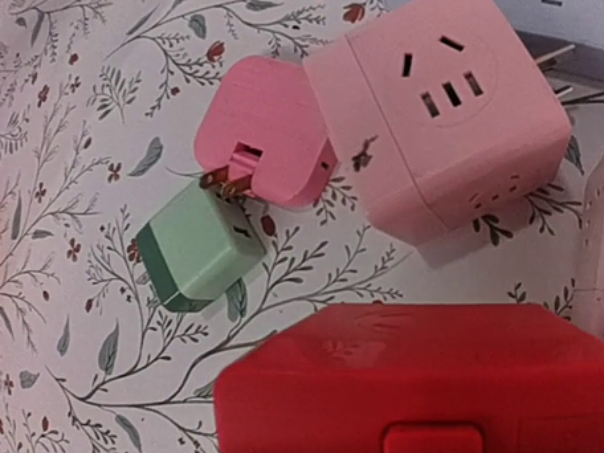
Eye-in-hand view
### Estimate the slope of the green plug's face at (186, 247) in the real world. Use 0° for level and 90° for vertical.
2°

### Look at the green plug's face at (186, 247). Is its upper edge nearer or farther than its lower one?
farther

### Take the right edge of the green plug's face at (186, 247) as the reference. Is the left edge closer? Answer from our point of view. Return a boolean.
false

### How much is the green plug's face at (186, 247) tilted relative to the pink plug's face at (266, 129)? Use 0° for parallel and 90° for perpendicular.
3°

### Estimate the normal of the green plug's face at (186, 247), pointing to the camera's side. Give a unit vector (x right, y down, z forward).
[-0.40, -0.16, -0.90]

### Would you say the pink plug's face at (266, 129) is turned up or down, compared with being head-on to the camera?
up

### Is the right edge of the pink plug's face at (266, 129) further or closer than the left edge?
closer

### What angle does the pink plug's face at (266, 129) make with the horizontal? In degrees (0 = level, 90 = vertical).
1°

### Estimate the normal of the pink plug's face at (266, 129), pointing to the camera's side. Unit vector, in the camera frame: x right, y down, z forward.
[-0.44, -0.12, -0.89]

